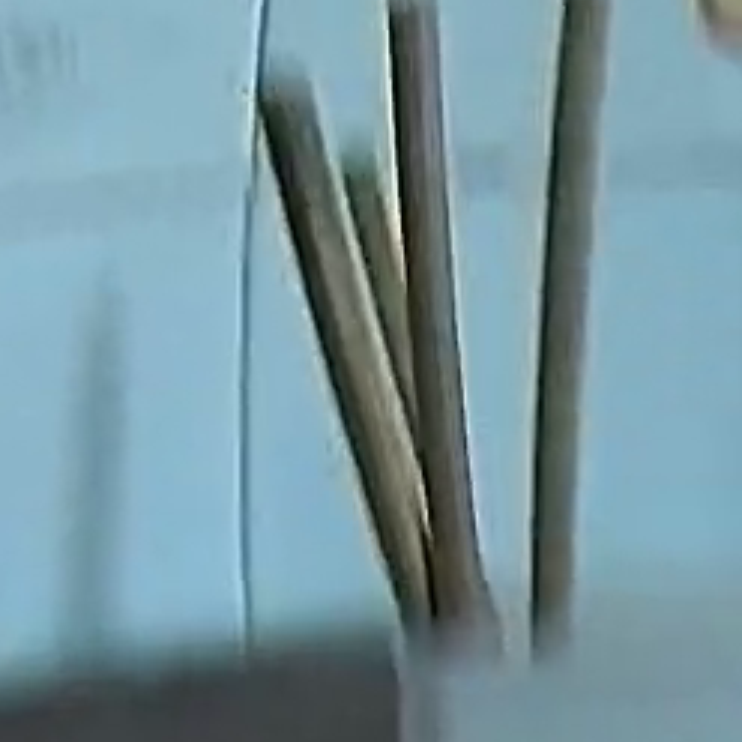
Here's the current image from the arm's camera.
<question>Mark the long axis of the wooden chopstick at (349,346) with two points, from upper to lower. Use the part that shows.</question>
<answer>(274,71) and (433,624)</answer>
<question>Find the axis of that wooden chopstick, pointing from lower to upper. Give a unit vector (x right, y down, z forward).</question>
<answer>x=-0.29, y=-0.91, z=-0.30</answer>
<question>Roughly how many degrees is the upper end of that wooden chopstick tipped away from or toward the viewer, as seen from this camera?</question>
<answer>Toward by 17 degrees</answer>
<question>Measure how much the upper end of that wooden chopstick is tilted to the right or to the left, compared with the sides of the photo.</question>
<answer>Left by 16 degrees</answer>
